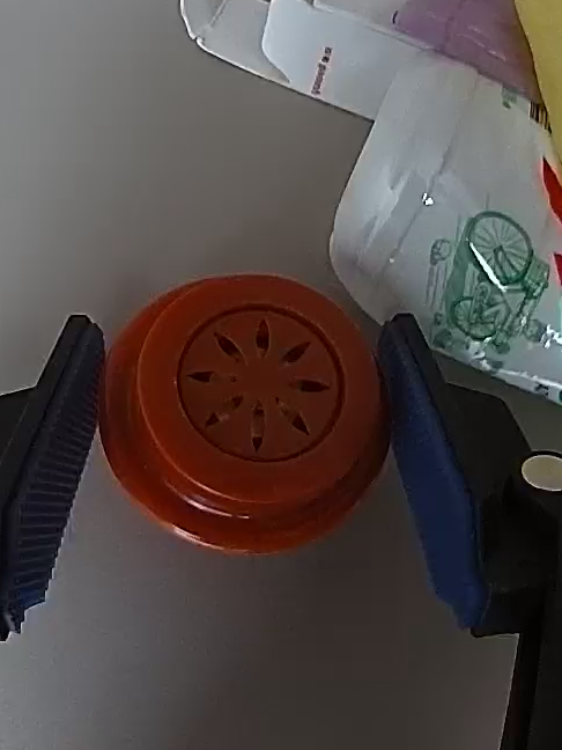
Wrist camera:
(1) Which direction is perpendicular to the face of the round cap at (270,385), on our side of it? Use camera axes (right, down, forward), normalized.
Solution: [0.21, -0.34, -0.92]
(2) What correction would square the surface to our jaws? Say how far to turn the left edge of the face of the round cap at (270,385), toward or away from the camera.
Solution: turn it 9° away from the camera
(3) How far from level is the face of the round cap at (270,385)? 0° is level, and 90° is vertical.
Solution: 1°
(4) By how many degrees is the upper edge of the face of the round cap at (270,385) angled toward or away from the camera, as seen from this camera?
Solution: 20° away from the camera
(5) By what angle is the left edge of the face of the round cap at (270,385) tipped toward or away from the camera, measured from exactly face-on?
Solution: 12° toward the camera
